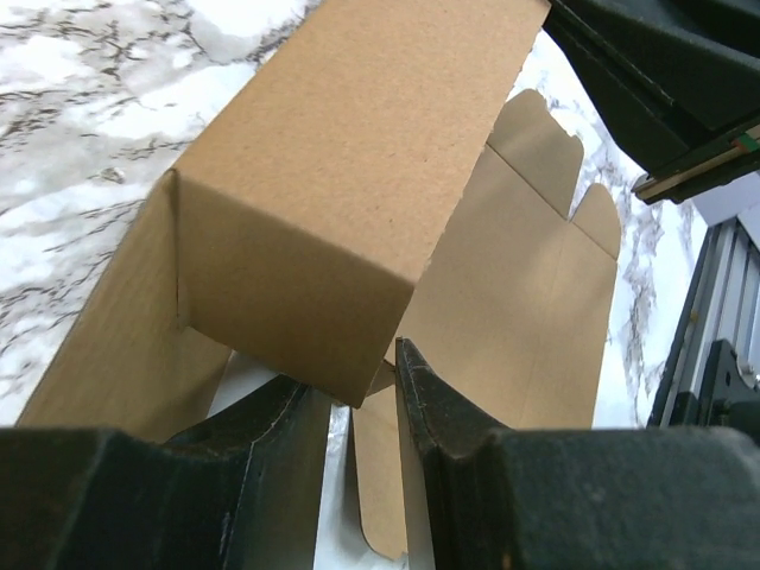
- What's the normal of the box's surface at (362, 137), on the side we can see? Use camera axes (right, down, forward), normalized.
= (0.18, -0.45, -0.87)
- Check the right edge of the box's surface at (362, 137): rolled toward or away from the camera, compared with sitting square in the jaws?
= Away.
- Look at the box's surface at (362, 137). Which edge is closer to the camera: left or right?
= Left.
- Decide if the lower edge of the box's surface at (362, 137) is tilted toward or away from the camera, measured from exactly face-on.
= Toward.
